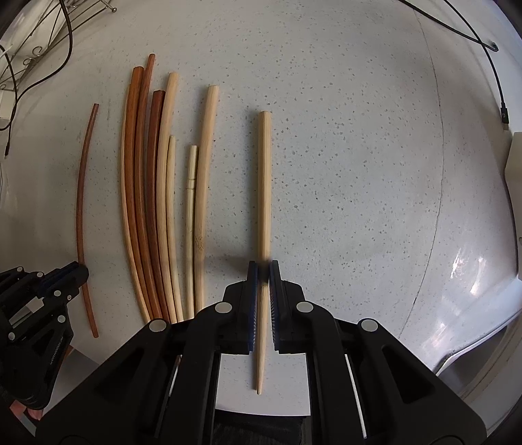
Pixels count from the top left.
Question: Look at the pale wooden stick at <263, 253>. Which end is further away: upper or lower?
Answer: lower

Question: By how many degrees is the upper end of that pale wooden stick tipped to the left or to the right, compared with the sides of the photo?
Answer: right by 1°

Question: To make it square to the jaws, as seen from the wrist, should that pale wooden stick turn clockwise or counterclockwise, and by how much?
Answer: turn it CCW by 1°

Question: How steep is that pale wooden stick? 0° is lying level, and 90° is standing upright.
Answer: 1°

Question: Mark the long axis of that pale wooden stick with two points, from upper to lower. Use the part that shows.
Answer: <265, 111> and <260, 394>

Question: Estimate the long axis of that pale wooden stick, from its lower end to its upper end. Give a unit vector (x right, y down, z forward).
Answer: [0.01, -0.97, -0.23]

